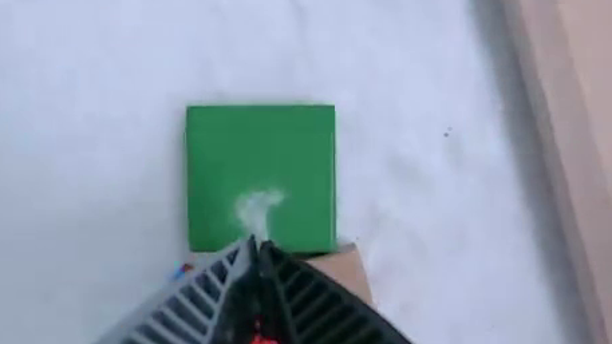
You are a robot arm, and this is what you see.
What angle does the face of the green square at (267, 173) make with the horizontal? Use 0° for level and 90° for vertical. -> 1 degree
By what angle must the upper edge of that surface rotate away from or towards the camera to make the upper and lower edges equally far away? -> turn it away from the camera by 4 degrees
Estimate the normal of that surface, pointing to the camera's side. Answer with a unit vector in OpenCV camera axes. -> x=-0.01, y=0.07, z=-1.00
